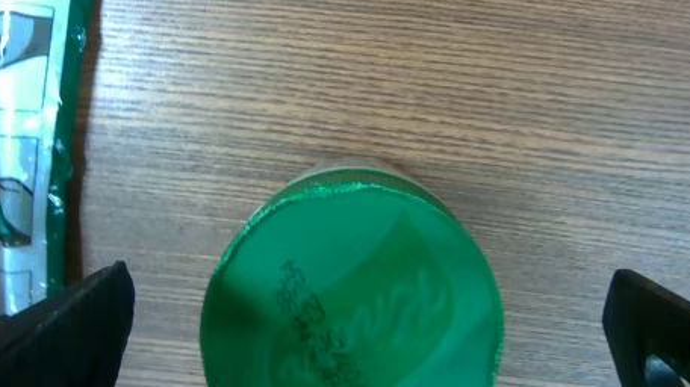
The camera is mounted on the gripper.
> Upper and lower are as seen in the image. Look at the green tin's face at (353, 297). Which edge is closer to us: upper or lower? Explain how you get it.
Normal (right, down, forward): x=-0.01, y=0.22, z=-0.98
Result: The upper edge
